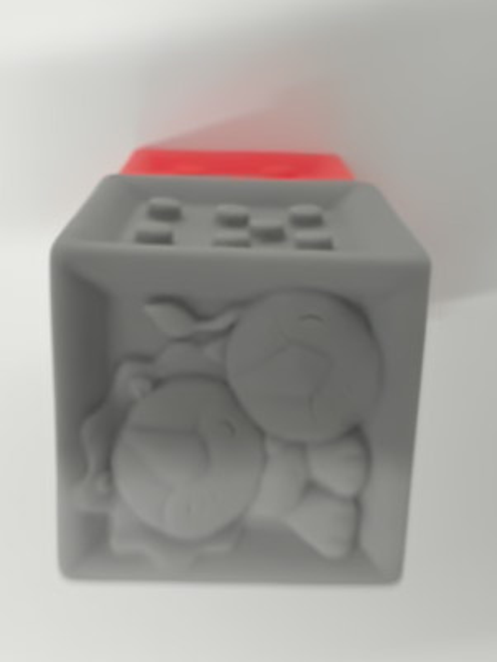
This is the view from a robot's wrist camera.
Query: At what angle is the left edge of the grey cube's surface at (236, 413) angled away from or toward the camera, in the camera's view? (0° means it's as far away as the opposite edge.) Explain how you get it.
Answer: Normal (right, down, forward): [0.03, 0.32, -0.95]
Result: 1 degree toward
